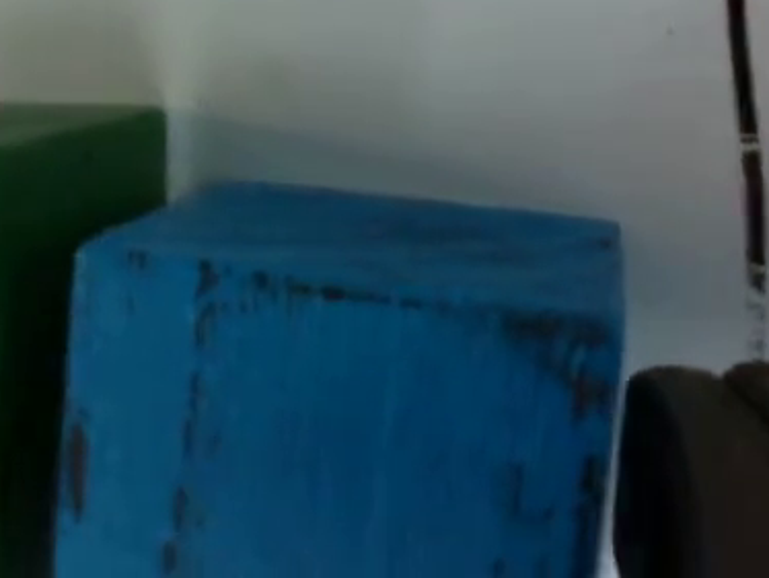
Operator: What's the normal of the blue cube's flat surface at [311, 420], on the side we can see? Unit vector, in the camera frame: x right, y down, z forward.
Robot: x=-0.16, y=0.24, z=-0.96
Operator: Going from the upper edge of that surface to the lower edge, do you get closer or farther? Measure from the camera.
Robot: farther
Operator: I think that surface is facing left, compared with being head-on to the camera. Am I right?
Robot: yes
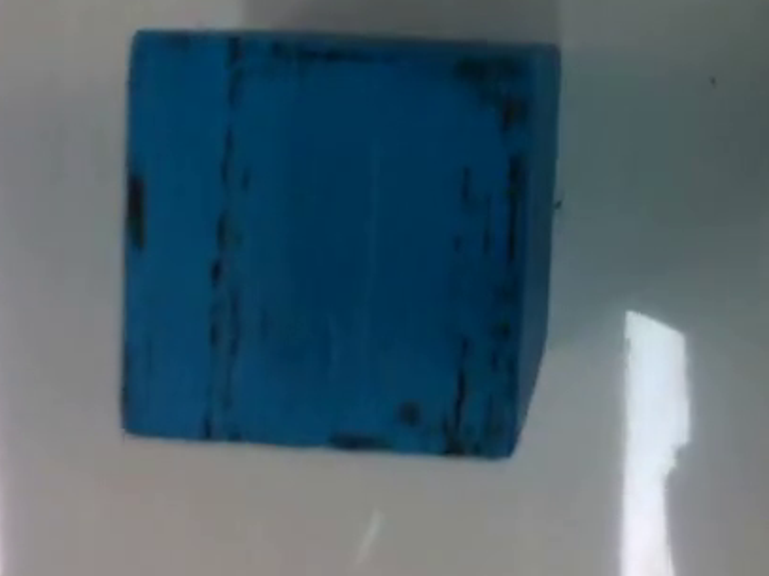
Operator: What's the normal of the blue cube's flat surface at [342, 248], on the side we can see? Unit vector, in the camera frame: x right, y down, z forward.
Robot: x=-0.23, y=0.18, z=-0.96
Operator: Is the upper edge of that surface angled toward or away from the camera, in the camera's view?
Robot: toward
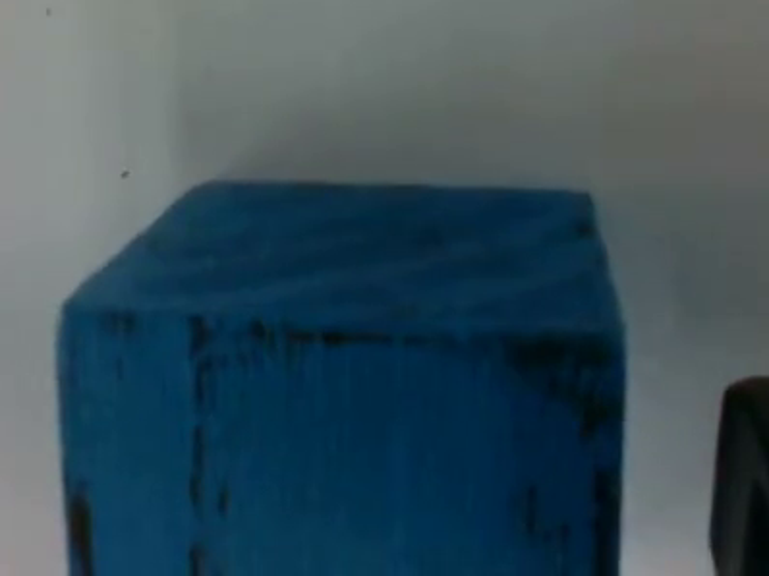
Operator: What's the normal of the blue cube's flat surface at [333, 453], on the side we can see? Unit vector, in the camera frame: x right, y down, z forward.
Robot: x=-0.13, y=0.28, z=-0.95
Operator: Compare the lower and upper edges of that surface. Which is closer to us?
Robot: upper
